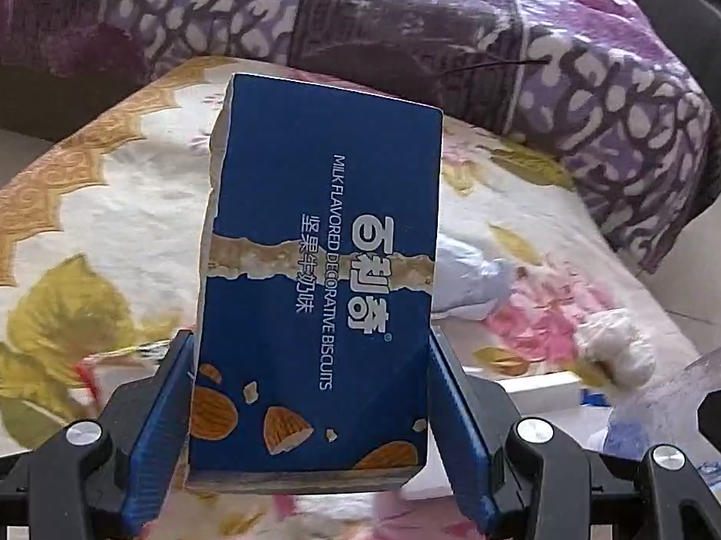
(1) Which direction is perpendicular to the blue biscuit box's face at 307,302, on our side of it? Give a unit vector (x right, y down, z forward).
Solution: x=0.27, y=-0.03, z=-0.96
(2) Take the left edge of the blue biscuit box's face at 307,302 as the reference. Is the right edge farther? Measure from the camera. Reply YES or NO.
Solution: YES
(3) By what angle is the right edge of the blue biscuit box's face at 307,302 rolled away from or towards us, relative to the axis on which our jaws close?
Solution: 9 degrees away
